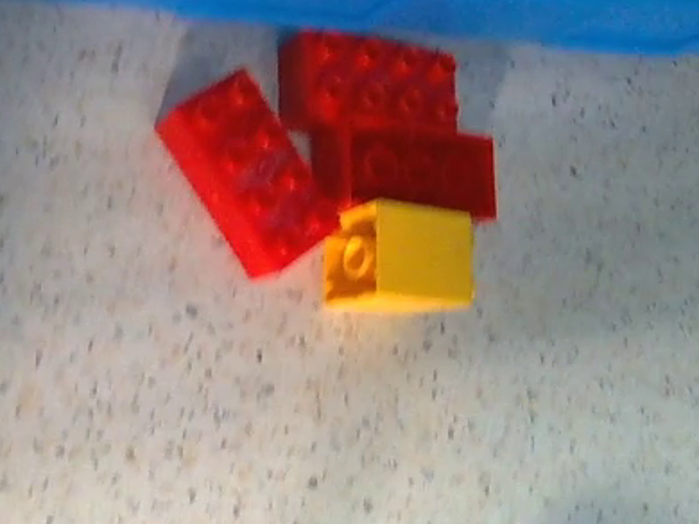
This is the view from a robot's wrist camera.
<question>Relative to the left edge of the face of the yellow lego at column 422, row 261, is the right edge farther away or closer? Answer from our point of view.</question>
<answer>farther away</answer>
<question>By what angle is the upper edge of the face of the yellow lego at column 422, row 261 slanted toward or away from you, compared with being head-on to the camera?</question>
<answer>12 degrees away</answer>
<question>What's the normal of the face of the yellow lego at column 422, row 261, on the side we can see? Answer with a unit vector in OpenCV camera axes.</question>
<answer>x=0.57, y=-0.16, z=-0.81</answer>
